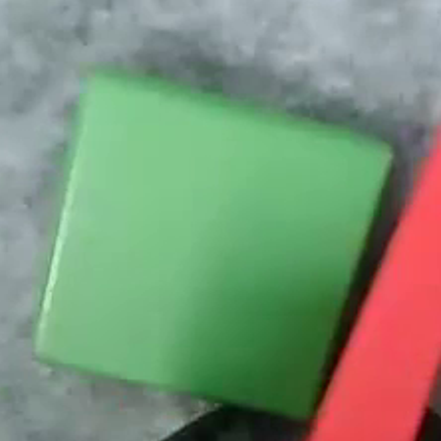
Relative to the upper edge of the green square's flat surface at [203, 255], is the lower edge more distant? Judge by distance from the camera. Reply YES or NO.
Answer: YES
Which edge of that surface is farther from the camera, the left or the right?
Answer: left
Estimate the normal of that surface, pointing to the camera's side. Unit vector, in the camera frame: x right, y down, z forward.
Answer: (-0.13, 0.24, -0.96)
